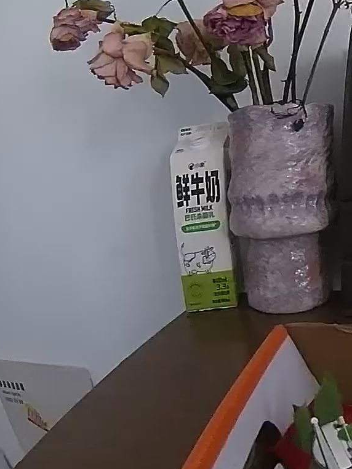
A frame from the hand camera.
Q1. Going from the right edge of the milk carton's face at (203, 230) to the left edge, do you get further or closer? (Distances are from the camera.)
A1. further

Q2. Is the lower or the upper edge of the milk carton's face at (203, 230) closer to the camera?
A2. the upper edge

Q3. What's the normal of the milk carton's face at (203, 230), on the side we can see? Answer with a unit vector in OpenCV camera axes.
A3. (-0.31, 0.15, -0.94)

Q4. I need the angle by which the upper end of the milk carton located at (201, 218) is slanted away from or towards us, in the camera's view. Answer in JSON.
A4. {"direction": "towards", "degrees": 5}

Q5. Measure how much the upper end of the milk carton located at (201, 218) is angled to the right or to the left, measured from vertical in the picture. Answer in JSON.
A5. {"direction": "left", "degrees": 3}

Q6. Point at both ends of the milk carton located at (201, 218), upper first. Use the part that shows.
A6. (199, 125) and (209, 310)

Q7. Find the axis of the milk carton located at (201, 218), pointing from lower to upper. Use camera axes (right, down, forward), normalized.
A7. (-0.12, -0.99, -0.12)

